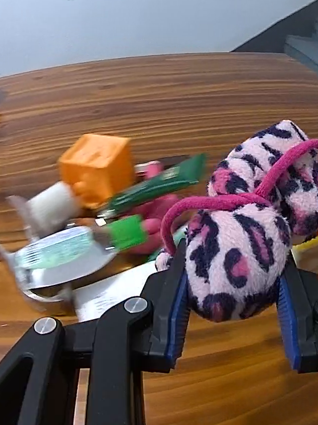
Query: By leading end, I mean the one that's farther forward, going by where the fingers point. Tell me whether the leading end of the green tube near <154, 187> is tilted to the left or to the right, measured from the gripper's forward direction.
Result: To the left.
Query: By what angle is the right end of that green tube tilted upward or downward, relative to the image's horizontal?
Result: 25 degrees upward.
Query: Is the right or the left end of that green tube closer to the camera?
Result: The right end.
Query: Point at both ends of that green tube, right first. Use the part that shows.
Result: <209, 162> and <98, 213>
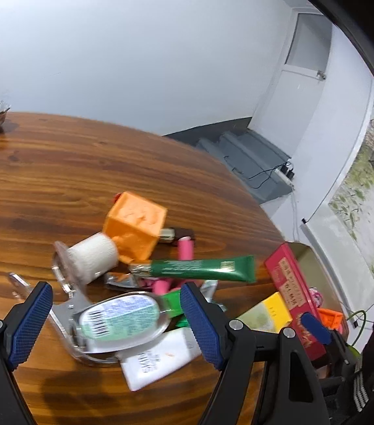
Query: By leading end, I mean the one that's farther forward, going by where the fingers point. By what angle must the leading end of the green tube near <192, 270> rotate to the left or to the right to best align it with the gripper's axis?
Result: Turn it 61 degrees to the right.
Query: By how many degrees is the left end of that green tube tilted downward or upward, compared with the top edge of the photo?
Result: 0 degrees.
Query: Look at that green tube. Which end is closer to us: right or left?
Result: The right end.
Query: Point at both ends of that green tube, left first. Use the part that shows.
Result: <129, 268> and <255, 268>
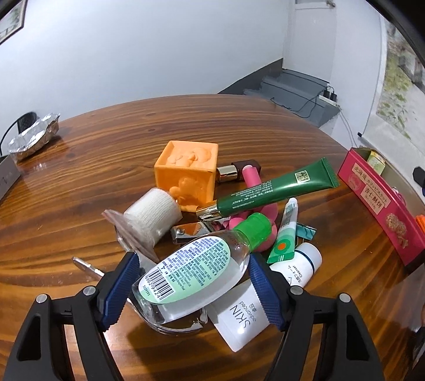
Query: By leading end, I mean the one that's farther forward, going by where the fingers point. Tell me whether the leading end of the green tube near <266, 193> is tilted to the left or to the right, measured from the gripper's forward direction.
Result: To the left.
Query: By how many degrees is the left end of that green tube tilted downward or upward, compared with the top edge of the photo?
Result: 18 degrees downward.
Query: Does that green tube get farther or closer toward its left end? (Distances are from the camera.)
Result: Farther.
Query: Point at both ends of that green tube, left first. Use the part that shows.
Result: <196, 215> and <335, 169>
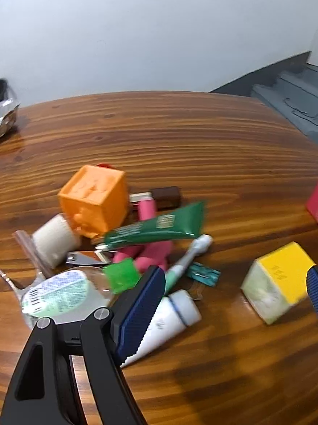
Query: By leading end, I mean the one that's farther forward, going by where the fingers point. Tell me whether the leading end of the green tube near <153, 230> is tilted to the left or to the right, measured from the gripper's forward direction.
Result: To the left.
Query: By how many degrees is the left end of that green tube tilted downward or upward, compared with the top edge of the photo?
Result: 12 degrees downward.
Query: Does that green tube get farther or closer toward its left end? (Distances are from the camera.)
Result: Farther.
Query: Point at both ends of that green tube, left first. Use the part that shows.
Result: <98, 243> and <208, 218>
